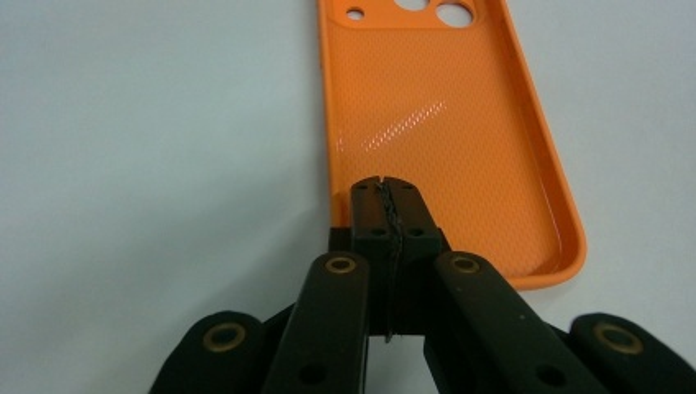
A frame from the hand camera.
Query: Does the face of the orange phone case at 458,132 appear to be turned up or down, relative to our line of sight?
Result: up
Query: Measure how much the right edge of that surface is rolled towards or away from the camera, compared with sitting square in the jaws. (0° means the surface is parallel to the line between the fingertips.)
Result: away from the camera by 4°
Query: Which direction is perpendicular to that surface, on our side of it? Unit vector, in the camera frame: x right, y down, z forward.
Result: (0.07, -0.39, -0.92)
